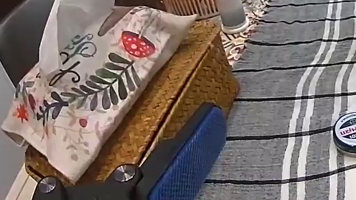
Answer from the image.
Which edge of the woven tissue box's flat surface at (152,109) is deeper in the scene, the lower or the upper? upper
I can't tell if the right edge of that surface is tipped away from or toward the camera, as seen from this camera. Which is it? toward
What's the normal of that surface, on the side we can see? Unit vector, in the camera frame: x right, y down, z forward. x=-0.38, y=-0.71, z=-0.60
